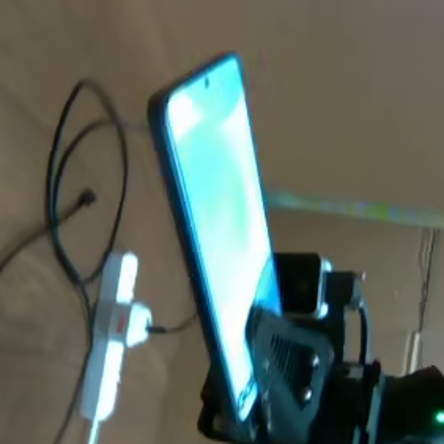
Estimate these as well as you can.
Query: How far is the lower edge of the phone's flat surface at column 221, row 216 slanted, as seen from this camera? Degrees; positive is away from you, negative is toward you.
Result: 1
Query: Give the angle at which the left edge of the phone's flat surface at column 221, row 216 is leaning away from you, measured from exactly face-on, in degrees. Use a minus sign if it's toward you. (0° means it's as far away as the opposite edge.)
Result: -63
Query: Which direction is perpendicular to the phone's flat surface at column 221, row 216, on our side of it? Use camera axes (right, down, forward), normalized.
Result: (0.89, 0.01, -0.46)
